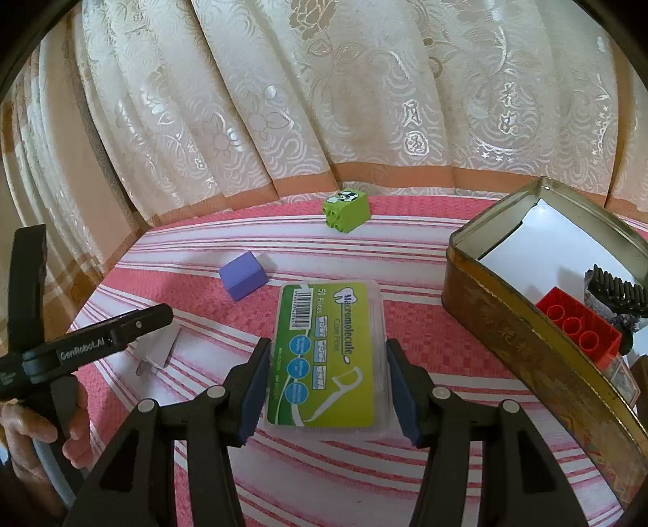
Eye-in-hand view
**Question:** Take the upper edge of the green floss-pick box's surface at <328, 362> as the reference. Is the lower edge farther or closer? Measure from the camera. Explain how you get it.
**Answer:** Normal (right, down, forward): (-0.11, -0.64, -0.76)
Result: Closer

